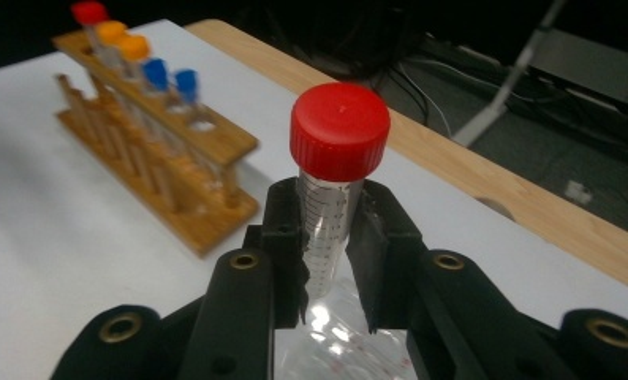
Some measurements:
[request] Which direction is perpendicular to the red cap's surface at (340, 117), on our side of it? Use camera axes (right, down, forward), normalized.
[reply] x=0.01, y=-0.61, z=-0.79
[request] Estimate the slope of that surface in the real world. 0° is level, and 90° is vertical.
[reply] 7°.
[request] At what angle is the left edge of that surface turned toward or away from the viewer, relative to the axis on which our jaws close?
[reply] Away by 3°.
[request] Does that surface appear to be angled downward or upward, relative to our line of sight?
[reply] Up.
